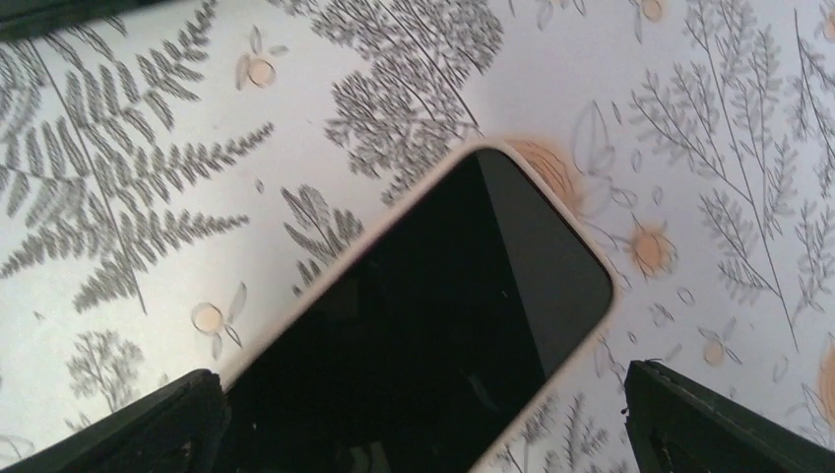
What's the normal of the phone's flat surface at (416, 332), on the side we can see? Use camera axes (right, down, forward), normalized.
[0.23, 0.00, -0.97]
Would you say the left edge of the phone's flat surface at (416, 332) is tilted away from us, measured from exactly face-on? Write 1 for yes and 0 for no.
0
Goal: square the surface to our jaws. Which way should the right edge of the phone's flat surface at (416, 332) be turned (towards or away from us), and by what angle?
turn it 16° towards us
